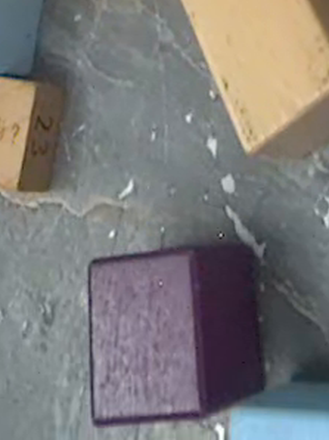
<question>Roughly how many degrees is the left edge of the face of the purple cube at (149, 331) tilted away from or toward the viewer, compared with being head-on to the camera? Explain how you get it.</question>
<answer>Normal (right, down, forward): (-0.51, 0.00, -0.86)
Result: away by 31 deg</answer>
